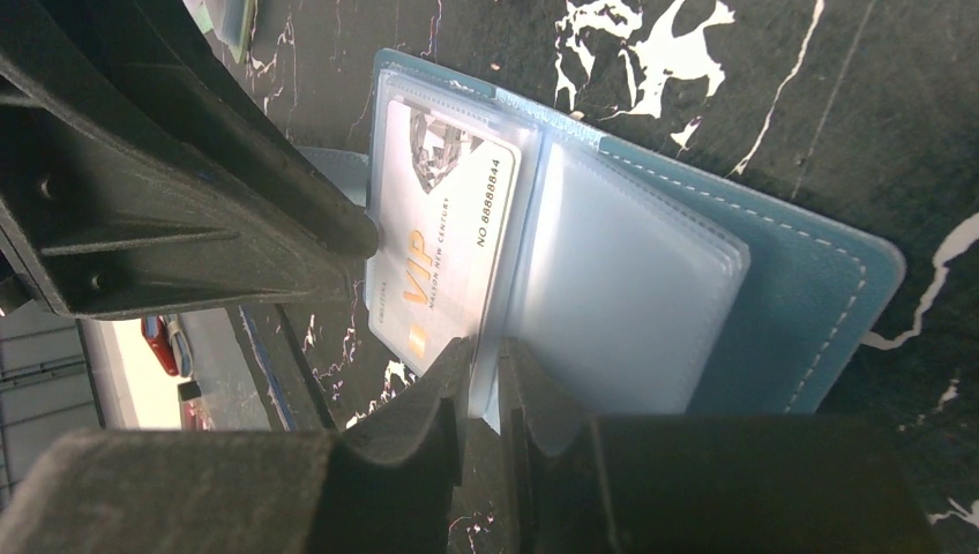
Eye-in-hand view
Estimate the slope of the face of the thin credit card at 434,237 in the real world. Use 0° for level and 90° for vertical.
3 deg.
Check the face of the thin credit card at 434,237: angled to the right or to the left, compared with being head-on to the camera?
Left.
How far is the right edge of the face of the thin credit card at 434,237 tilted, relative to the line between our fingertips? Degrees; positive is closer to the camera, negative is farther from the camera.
48
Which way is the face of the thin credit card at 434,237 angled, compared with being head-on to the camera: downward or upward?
Down.
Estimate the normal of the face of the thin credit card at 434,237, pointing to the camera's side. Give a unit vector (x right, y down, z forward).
(-0.73, 0.21, -0.65)
